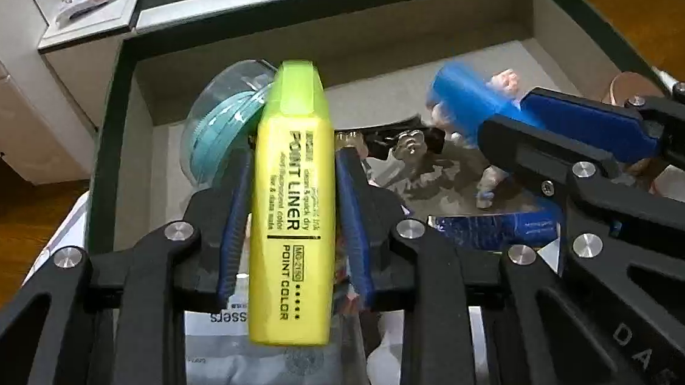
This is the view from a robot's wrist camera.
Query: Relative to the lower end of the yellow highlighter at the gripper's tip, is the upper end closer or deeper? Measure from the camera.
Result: Deeper
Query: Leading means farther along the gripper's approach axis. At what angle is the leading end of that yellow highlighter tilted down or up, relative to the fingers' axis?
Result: Up by 31 deg
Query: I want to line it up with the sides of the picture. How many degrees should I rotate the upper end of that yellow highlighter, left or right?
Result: 0 deg
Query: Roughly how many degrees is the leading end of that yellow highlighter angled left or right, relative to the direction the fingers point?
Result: Right by 1 deg
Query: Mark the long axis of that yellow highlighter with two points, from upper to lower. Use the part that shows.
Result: (294, 61) and (293, 345)
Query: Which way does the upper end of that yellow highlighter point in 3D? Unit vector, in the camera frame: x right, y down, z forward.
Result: [-0.07, -0.92, 0.39]
